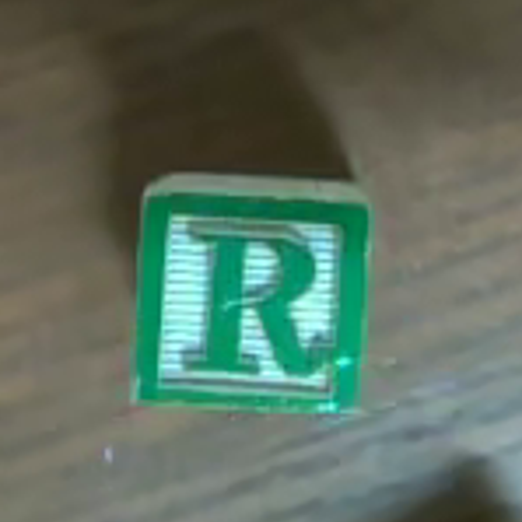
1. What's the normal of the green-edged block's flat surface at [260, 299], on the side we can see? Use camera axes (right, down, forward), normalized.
(-0.04, 0.14, -0.99)
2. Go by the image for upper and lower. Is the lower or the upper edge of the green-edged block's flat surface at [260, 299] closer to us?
The upper edge
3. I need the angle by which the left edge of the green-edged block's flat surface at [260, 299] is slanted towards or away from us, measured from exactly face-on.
2° away from us
